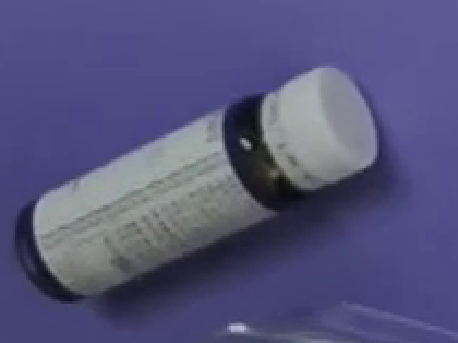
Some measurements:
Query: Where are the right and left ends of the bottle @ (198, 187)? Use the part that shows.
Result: (366, 104) and (24, 272)
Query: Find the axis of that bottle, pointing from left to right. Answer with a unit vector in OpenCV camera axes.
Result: [0.79, -0.40, -0.46]
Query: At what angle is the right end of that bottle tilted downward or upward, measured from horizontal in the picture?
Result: upward by 26°
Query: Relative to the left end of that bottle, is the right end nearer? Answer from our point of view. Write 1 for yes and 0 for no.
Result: 1
